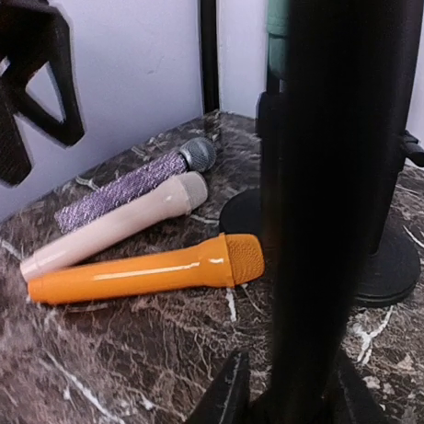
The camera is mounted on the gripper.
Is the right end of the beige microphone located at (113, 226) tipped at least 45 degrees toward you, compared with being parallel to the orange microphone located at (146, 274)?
No.

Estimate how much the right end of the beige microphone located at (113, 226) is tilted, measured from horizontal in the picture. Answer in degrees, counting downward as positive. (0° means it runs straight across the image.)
-27

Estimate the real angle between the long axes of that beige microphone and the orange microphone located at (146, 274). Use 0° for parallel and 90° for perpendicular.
29 degrees.

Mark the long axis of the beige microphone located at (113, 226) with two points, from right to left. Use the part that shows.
(205, 182) and (23, 275)

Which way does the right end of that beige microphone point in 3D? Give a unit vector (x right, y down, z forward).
[0.83, -0.43, 0.35]

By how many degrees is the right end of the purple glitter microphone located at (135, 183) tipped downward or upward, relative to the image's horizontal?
Up by 28 degrees.

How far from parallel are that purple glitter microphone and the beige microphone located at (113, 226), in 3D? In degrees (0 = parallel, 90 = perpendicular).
8 degrees.

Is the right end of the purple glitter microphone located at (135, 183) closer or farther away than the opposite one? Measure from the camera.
Farther away.

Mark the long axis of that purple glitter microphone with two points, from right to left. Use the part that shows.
(212, 144) and (59, 227)

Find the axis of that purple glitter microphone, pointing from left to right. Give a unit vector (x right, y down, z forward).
[0.75, -0.48, 0.45]

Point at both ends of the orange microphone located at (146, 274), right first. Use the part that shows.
(262, 252) and (28, 292)

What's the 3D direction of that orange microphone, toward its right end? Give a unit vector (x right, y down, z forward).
[0.98, -0.18, -0.05]

